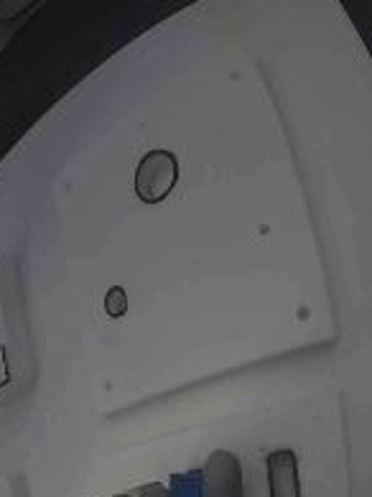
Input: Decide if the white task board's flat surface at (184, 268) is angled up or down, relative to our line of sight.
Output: up
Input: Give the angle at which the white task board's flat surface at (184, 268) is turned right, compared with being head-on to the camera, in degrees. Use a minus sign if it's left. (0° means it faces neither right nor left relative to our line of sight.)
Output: -24
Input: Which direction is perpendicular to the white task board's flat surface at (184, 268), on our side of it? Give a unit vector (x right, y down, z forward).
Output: [-0.39, -0.30, -0.87]
